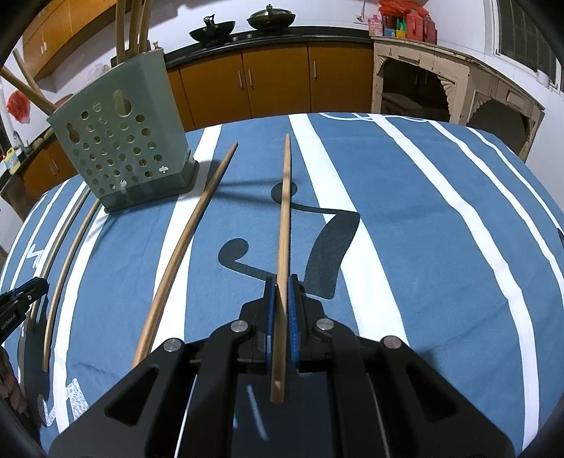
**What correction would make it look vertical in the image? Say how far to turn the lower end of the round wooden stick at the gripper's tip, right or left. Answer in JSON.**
{"turn": "right", "degrees": 2}

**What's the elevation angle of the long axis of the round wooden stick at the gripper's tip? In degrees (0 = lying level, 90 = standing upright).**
1°.

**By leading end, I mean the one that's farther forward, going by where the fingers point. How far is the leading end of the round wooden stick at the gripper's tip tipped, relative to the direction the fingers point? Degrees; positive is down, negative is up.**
-34

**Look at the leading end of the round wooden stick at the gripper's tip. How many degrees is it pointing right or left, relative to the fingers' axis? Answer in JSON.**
{"direction": "right", "degrees": 3}

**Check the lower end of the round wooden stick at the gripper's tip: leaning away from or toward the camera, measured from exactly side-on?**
Toward.

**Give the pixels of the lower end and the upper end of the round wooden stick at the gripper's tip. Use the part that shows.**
(x=276, y=403) and (x=288, y=134)

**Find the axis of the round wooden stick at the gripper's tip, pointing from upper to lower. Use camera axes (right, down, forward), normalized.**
(-0.04, 0.76, -0.65)

